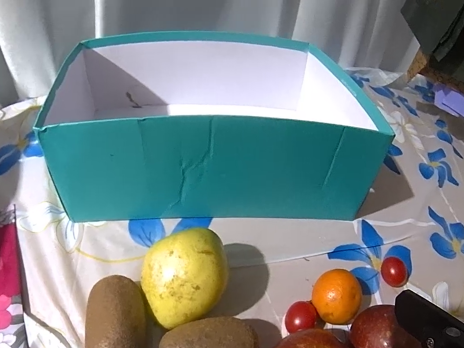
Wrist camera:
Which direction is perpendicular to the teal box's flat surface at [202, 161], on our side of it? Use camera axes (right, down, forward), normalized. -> [0.14, 0.67, -0.73]
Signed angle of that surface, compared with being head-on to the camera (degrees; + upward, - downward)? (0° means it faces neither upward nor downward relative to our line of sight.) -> -40
